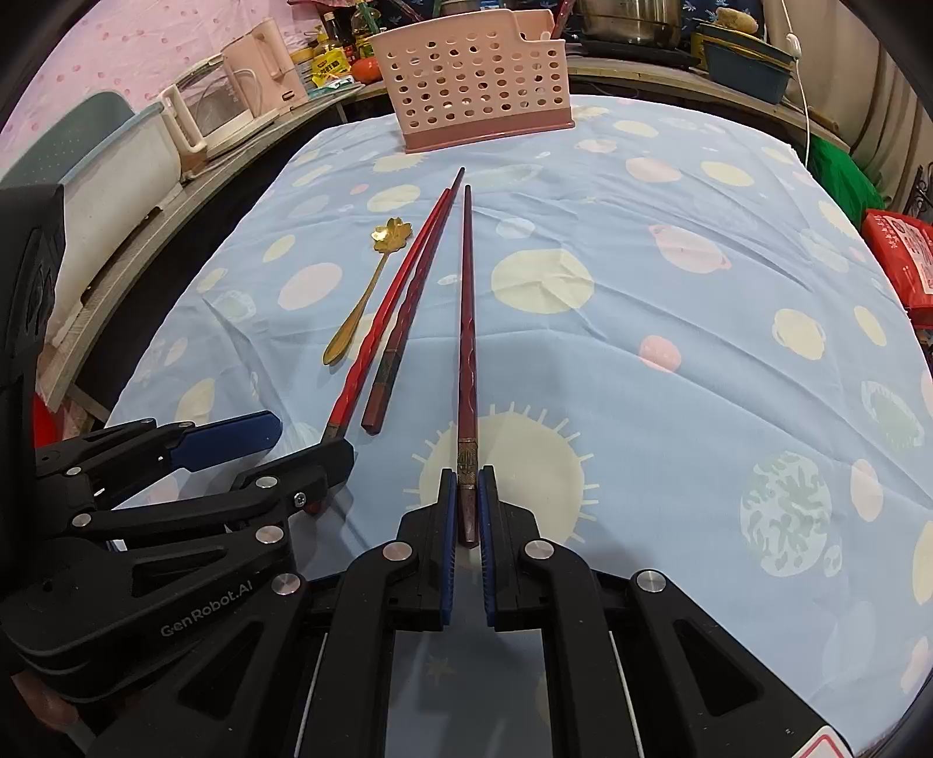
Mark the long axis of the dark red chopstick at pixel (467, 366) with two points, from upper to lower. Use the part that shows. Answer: (467, 185) and (467, 547)
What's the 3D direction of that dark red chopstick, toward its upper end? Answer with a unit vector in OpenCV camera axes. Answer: x=0.00, y=-0.83, z=0.56
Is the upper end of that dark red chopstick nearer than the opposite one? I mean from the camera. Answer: No.
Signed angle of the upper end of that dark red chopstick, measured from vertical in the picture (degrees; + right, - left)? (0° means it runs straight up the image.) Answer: 0
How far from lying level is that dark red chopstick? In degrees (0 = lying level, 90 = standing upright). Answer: 1°.
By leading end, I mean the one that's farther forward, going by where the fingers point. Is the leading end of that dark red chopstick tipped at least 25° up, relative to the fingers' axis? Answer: Yes.
